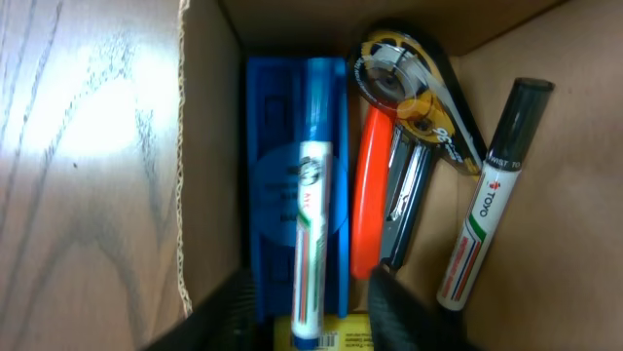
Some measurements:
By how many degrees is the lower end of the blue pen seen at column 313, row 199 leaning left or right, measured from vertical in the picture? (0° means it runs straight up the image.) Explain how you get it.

Ends: lower column 306, row 349; upper column 320, row 58
Result: 3° left

